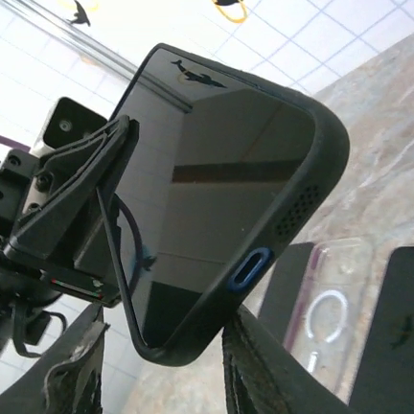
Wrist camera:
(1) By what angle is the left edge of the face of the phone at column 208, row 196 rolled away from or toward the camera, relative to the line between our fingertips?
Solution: away by 55 degrees
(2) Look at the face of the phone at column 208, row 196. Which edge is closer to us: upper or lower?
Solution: lower
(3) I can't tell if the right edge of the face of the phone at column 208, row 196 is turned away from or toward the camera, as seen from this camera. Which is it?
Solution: toward
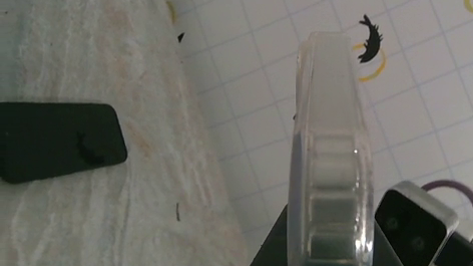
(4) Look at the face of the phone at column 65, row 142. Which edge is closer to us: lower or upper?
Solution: lower
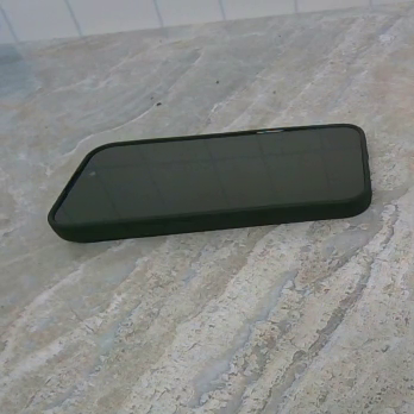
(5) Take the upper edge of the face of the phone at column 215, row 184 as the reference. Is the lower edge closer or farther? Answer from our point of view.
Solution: closer
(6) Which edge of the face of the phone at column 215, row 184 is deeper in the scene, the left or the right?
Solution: left
